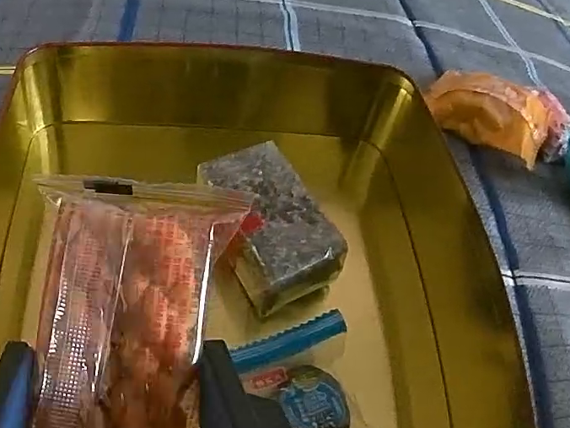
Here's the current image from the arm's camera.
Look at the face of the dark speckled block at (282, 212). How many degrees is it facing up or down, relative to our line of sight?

up by 37°

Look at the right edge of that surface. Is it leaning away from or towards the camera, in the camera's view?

away

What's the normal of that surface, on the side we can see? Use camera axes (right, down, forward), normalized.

x=0.23, y=-0.59, z=-0.78

